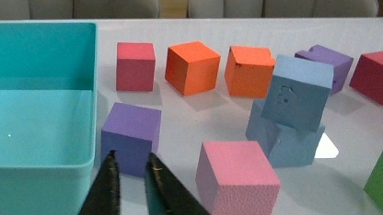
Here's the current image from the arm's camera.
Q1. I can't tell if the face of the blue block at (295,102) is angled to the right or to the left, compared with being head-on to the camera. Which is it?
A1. To the left

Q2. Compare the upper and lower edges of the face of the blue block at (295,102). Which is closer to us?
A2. The upper edge

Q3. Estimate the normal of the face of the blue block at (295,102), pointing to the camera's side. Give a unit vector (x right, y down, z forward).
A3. [-0.34, 0.49, -0.80]

